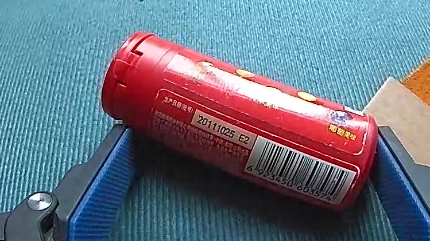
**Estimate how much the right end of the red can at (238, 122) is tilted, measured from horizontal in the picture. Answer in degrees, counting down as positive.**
22

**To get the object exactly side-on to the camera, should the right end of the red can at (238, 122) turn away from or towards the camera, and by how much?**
Turn it 6 deg away from the camera.

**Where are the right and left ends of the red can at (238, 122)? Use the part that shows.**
(370, 169) and (109, 65)

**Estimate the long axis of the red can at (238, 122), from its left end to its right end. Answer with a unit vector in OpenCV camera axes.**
[0.91, 0.38, -0.15]

